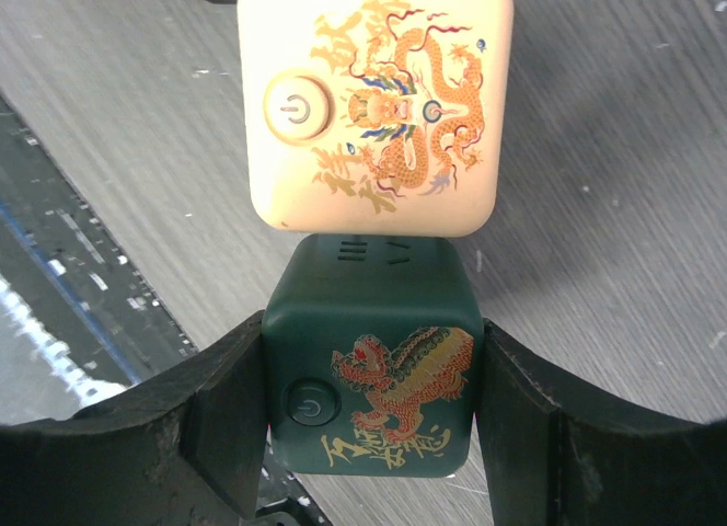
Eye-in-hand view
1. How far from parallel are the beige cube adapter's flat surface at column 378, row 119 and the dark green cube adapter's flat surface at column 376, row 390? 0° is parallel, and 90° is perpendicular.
1 degree.
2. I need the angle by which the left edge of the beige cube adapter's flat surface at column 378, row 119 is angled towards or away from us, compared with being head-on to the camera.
2 degrees away.
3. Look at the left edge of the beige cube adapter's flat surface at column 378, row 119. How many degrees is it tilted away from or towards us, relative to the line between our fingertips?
2 degrees away.
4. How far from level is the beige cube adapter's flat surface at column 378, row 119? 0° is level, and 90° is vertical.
18 degrees.
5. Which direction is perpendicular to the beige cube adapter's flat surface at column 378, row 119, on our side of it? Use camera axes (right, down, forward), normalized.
x=-0.07, y=0.33, z=-0.94
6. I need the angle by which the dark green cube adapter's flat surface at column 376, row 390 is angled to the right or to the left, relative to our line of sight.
4 degrees left.
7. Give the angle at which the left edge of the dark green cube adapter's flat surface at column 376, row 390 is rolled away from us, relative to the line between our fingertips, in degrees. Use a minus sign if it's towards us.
2
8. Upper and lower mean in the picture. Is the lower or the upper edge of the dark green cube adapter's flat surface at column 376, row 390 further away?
Lower.
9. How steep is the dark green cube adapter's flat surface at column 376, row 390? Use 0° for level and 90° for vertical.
17 degrees.
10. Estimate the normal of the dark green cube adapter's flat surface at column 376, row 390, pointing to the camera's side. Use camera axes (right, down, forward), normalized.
x=-0.08, y=0.34, z=-0.94
